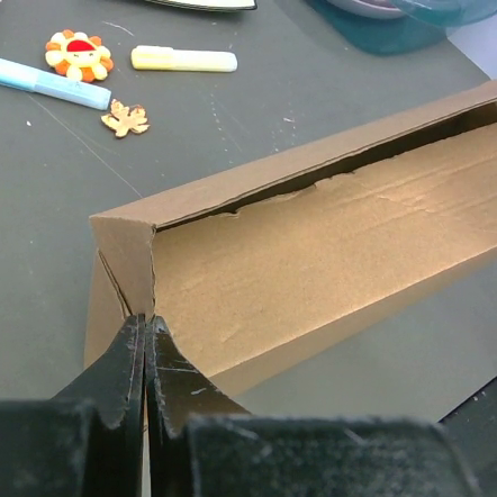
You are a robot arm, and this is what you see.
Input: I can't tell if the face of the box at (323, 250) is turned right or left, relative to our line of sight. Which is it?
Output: right
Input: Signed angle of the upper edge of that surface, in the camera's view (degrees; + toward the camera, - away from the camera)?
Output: -37
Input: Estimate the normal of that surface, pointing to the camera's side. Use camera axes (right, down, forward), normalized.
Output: (0.30, -0.55, -0.78)
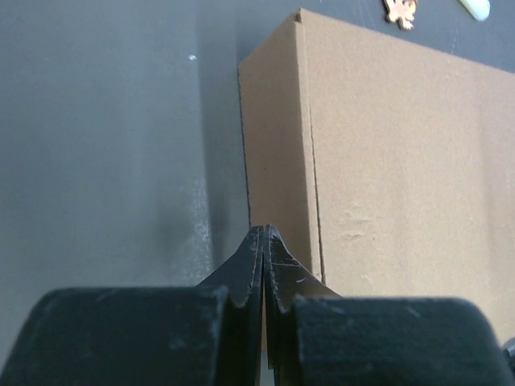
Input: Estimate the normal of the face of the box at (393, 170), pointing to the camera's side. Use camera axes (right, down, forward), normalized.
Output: (0.49, -0.05, -0.87)
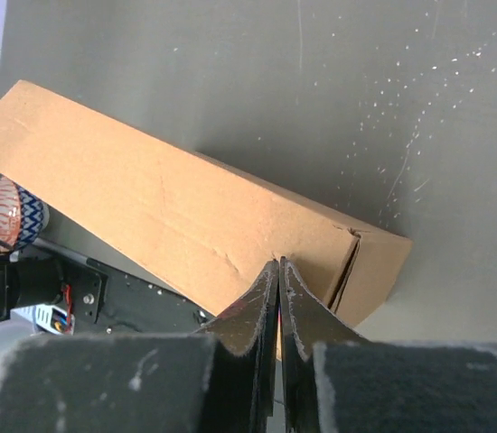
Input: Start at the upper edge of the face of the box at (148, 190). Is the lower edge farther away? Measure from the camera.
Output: nope
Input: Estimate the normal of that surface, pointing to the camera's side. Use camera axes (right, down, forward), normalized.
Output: (-0.43, -0.20, -0.88)
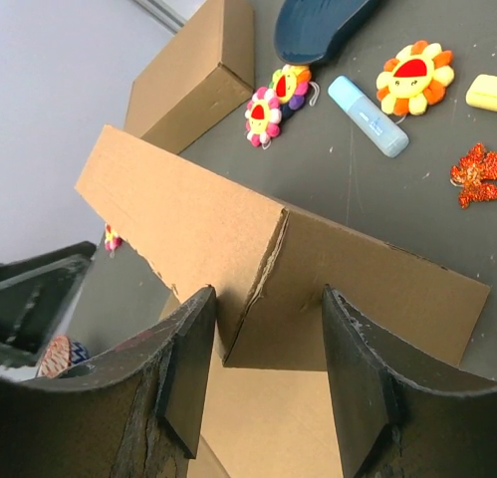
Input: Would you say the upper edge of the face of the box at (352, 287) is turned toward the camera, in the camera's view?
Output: yep
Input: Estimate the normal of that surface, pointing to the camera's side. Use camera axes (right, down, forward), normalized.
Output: (0.51, 0.27, -0.82)
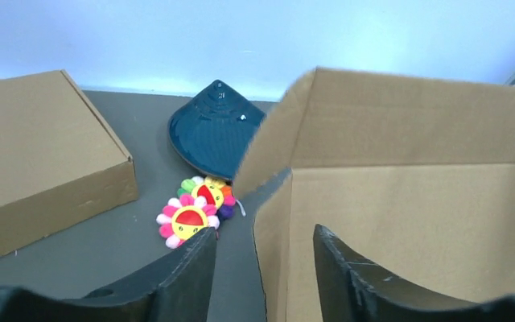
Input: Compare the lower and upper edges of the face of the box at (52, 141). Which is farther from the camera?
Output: upper
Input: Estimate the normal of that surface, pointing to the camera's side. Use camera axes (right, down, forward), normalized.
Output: (0.22, -0.69, -0.69)
